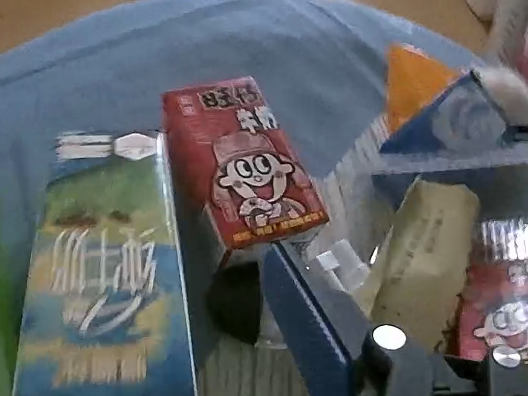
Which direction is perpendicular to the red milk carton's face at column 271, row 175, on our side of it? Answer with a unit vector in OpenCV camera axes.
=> (0.23, -0.49, -0.84)
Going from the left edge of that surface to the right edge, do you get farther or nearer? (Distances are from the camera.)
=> farther
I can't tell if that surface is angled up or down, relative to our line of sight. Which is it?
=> up
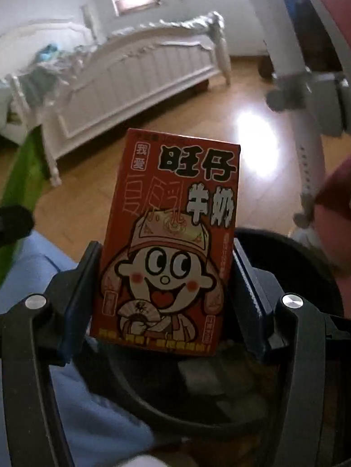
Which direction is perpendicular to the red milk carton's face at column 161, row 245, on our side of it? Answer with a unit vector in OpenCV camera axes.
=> (0.00, -0.10, -1.00)
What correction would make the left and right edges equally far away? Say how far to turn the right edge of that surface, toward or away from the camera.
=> turn it 3° away from the camera
